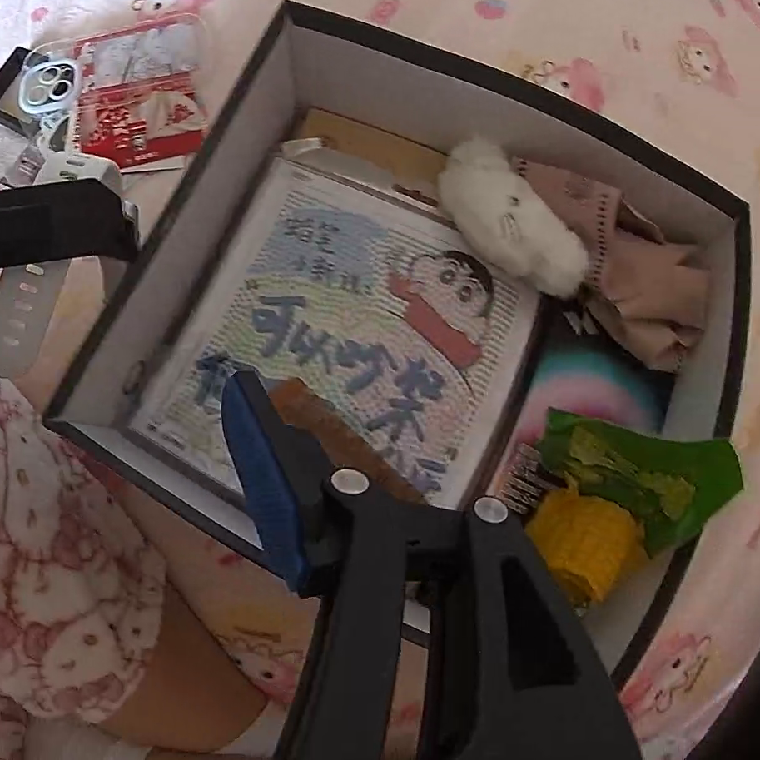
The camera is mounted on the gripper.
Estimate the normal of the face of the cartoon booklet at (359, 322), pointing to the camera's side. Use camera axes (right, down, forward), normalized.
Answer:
x=0.11, y=-0.13, z=-0.99
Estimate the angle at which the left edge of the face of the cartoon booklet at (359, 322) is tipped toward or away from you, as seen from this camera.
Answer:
Toward by 4°.
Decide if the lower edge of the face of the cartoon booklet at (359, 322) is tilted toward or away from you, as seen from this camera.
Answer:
Toward.
